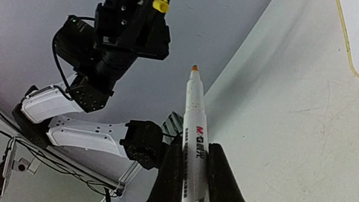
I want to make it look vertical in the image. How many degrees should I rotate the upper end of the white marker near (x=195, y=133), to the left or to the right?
0 degrees.
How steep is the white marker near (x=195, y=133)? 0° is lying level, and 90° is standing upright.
2 degrees.
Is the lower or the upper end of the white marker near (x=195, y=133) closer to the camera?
Lower.
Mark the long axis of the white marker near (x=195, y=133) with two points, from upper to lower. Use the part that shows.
(x=195, y=65) and (x=196, y=201)
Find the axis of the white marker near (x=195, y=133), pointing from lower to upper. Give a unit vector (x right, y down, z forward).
[0.05, -0.67, 0.74]
